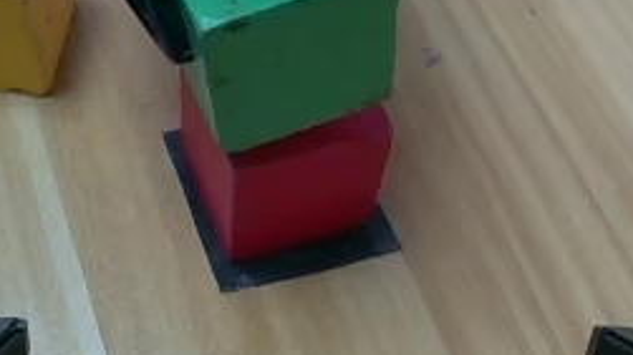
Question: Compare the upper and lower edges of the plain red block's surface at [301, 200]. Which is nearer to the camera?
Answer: The upper edge.

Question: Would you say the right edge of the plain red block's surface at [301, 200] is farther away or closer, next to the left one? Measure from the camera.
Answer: Farther away.

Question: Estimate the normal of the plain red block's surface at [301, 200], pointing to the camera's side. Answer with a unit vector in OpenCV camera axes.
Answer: (0.36, 0.76, -0.54)

